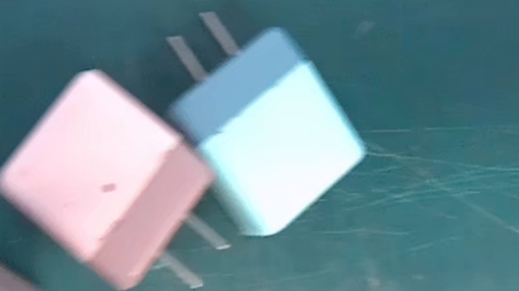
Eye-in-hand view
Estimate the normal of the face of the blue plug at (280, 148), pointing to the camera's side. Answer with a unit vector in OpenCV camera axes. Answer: x=0.29, y=-0.08, z=-0.95
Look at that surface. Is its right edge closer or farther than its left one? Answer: farther
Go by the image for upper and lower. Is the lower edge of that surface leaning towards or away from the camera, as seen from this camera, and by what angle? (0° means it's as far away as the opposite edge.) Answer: towards the camera by 5 degrees
